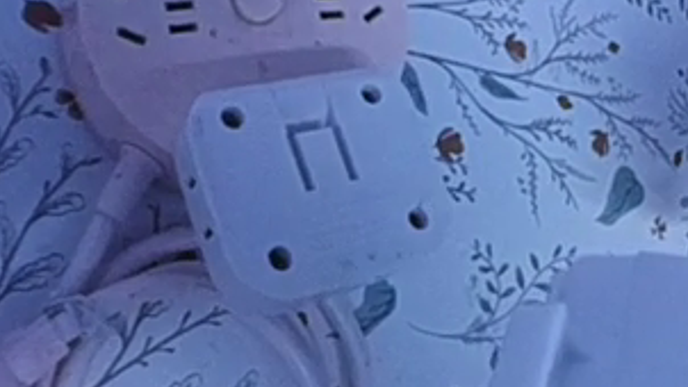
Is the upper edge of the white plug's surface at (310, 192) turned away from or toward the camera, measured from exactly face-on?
away
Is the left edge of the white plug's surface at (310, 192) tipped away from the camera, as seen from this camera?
no
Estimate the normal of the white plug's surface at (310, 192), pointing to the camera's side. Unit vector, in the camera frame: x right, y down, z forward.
(0.40, -0.36, -0.84)
